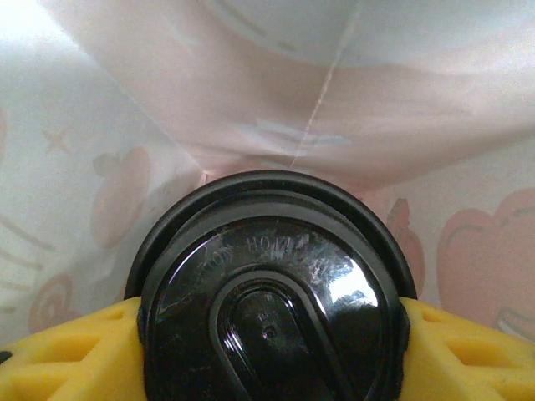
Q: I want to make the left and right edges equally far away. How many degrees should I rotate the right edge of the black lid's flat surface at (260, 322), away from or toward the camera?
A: turn it 1° toward the camera
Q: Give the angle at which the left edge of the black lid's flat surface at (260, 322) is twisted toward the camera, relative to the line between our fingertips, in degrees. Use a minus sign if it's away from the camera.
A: 4
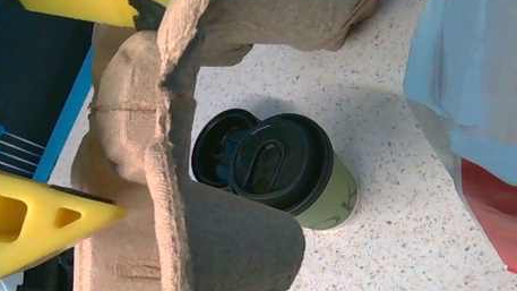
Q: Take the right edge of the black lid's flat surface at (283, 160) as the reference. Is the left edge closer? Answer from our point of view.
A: no
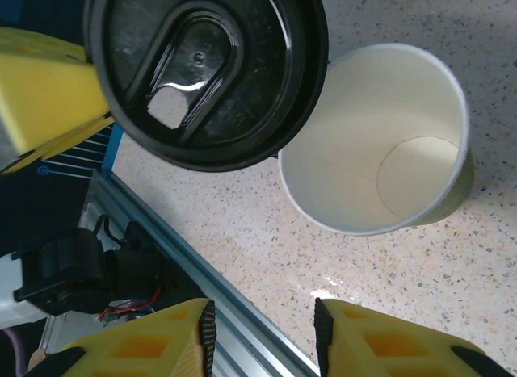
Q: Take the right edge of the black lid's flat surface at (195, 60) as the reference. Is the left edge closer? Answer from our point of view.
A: no
